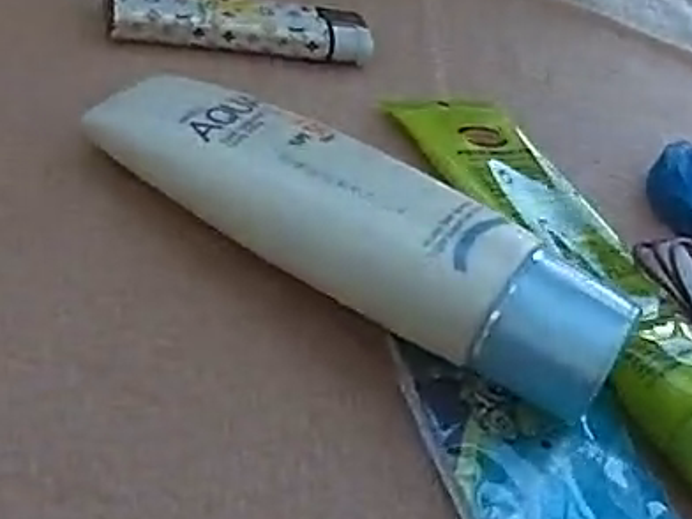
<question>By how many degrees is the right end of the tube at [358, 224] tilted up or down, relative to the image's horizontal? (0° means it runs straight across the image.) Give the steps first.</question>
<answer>Ends: right [608, 376]; left [101, 86]
Result: Down by 30 degrees</answer>
